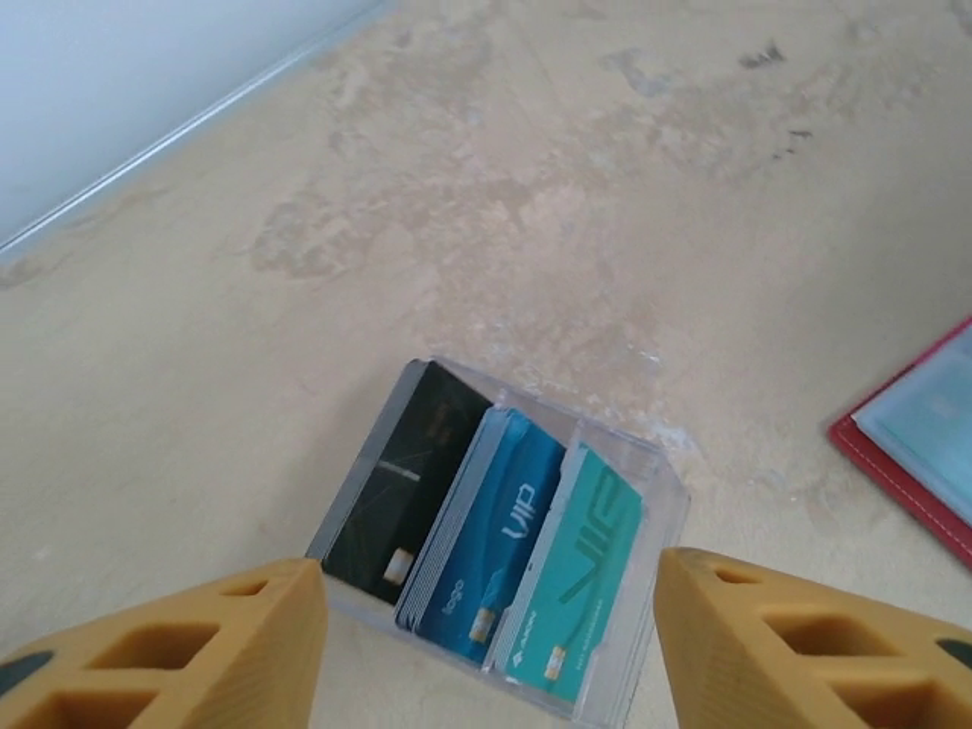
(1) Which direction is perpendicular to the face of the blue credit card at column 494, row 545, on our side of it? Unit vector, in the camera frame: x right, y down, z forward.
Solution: x=0.58, y=-0.09, z=-0.81
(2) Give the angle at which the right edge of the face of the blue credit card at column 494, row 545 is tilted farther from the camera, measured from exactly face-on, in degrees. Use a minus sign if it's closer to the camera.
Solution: 36
